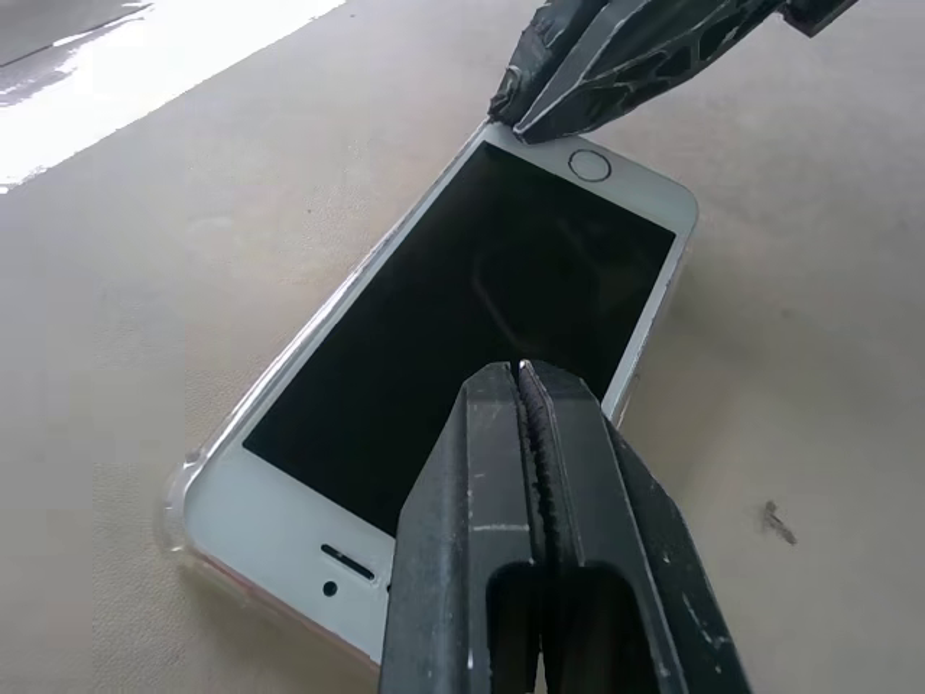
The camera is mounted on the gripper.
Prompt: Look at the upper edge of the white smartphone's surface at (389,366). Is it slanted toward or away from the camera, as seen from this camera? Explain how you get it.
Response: Normal (right, down, forward): x=0.17, y=-0.47, z=-0.87
Result: Away.

